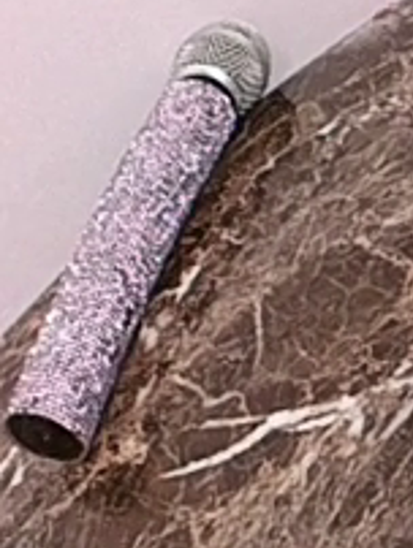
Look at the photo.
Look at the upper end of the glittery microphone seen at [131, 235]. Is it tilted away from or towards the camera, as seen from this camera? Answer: Away.
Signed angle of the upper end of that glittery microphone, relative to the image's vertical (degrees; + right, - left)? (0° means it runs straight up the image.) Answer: 25
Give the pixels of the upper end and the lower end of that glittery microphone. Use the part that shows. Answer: [244, 26] and [45, 457]
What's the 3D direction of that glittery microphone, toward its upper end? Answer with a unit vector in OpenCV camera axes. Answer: [0.29, -0.75, 0.60]
